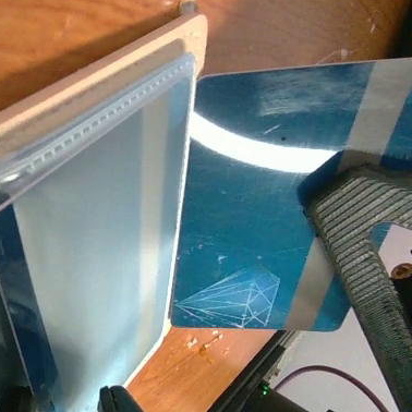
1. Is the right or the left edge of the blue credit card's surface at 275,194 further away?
Right
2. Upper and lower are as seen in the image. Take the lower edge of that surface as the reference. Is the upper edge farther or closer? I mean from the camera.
Closer
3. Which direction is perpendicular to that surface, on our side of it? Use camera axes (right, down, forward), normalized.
(0.18, 0.52, -0.84)
